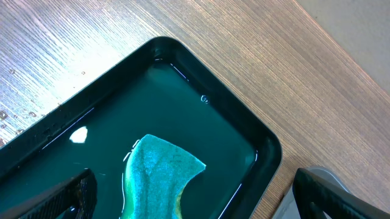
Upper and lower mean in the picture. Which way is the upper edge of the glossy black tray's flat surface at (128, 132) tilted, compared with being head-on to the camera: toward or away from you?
away
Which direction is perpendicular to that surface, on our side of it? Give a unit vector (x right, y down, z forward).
[0.30, -0.29, -0.91]
